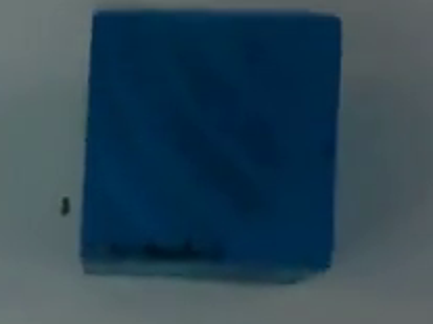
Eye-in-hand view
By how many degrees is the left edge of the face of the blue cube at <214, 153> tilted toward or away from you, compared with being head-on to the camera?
toward by 3 degrees
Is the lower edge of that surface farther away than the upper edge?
no
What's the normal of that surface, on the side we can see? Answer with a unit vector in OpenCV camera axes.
[0.05, -0.19, -0.98]
